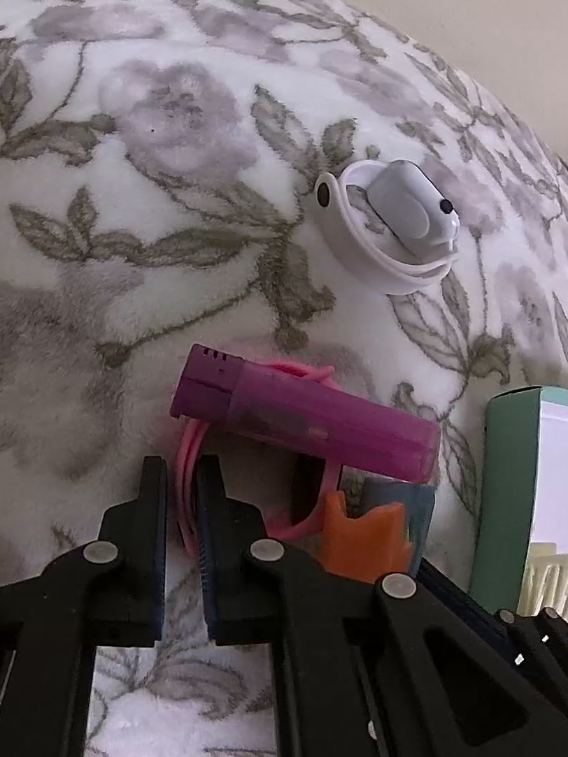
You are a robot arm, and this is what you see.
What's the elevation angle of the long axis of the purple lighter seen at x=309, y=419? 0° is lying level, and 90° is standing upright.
5°
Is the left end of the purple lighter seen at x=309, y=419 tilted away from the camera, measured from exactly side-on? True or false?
false
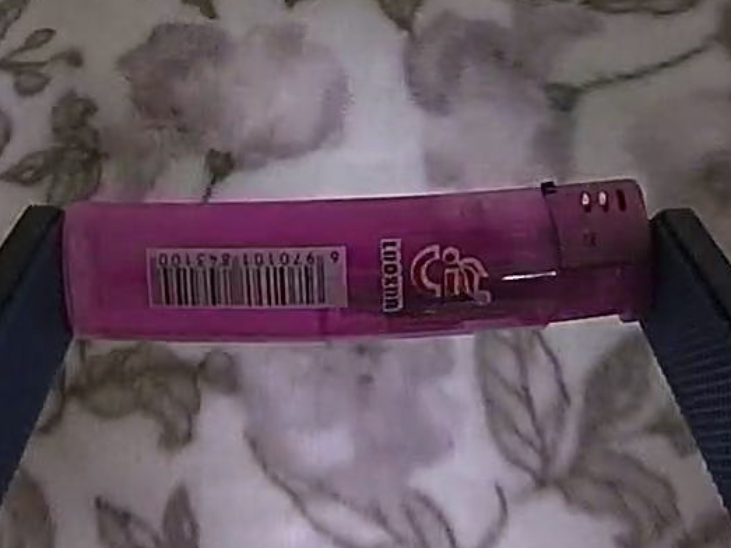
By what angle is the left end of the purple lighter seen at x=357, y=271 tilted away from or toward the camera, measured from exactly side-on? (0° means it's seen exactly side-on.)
toward the camera by 1°
